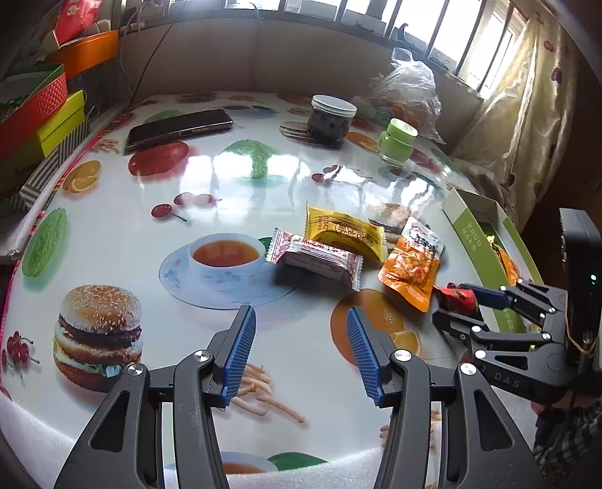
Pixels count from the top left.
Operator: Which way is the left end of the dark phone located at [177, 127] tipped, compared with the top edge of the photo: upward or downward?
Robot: Downward
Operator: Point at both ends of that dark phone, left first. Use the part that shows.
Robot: [124, 142] and [233, 117]
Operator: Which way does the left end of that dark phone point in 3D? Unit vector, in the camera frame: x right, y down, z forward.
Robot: (-0.85, 0.29, -0.44)
